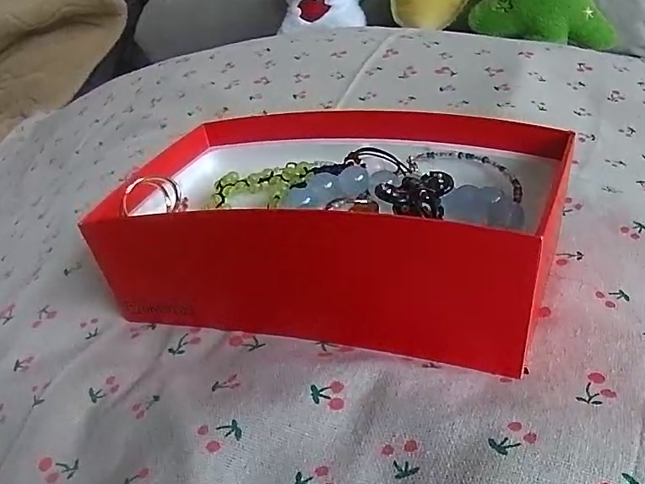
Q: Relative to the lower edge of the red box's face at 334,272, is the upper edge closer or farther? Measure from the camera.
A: Closer.
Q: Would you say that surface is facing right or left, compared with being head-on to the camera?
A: Left.
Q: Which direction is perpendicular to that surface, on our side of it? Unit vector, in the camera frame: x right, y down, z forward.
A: (-0.41, 0.51, -0.76)
